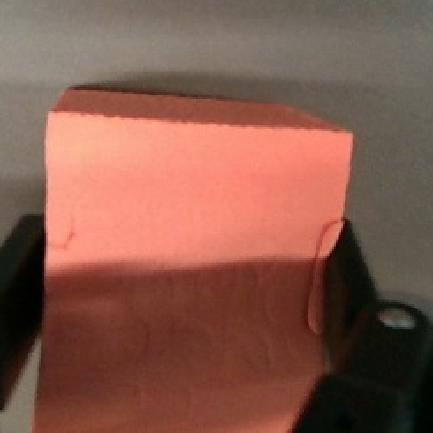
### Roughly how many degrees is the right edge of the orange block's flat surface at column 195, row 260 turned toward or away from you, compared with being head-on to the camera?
5° away from me

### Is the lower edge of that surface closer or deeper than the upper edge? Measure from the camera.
deeper

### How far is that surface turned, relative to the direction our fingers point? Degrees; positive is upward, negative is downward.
-2

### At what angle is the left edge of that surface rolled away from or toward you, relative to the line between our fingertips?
7° toward me

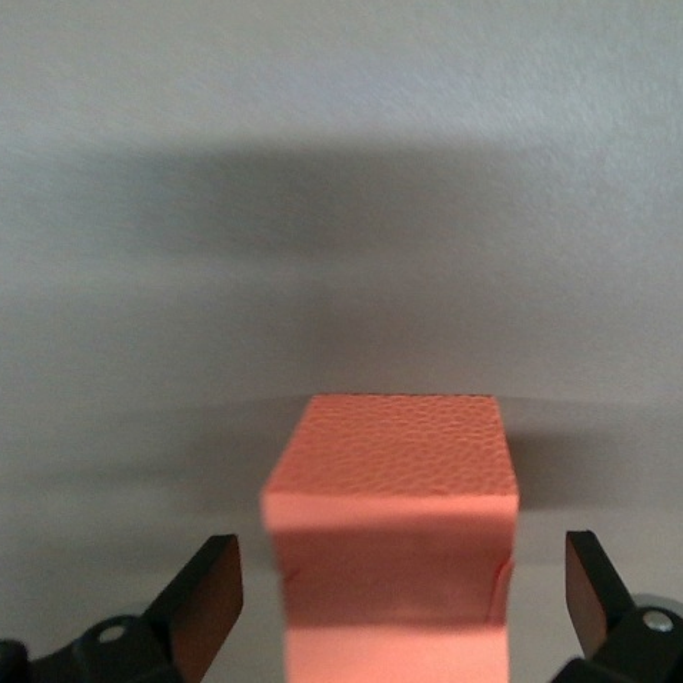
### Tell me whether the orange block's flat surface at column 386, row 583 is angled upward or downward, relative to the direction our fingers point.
downward

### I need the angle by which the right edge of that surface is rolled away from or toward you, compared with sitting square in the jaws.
1° toward me

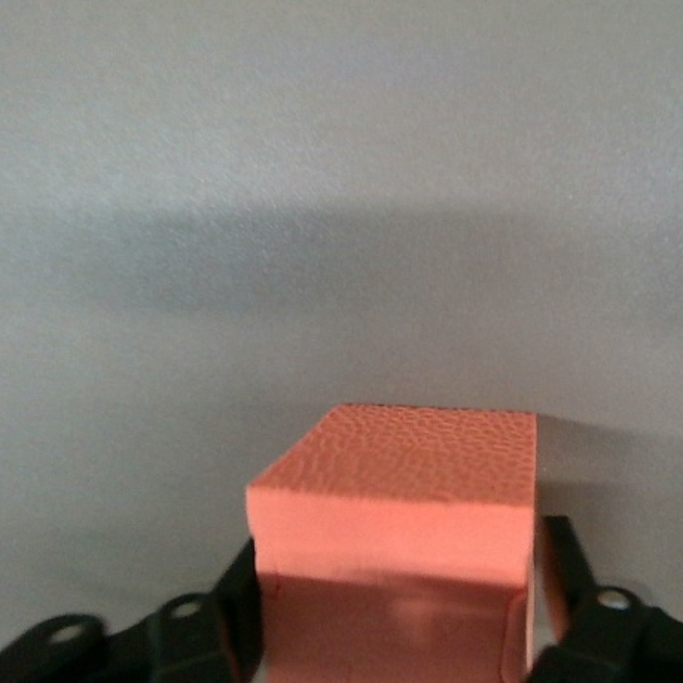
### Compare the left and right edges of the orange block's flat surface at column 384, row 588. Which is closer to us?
the right edge

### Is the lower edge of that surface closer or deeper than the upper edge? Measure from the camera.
deeper

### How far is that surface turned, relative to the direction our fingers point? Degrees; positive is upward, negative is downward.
-5

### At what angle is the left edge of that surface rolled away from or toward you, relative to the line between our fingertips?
7° away from me

